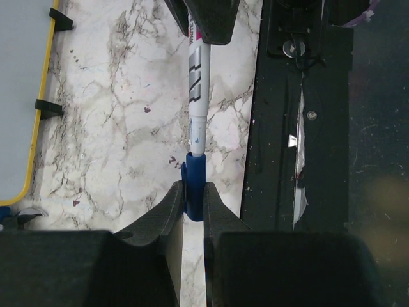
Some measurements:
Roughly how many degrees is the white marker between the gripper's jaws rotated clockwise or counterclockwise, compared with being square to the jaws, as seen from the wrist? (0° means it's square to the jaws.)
2 deg clockwise.

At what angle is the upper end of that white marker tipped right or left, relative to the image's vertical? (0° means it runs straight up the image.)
1 deg right.

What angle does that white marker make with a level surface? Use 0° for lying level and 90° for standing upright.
39 deg.

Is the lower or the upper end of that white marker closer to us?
The upper end.

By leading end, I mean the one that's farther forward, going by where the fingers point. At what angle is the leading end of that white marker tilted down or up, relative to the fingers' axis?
67 deg up.

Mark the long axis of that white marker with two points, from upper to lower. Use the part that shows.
199,14 and 197,156

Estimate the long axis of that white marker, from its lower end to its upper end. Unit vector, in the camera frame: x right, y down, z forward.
(0.02, -0.90, -0.44)

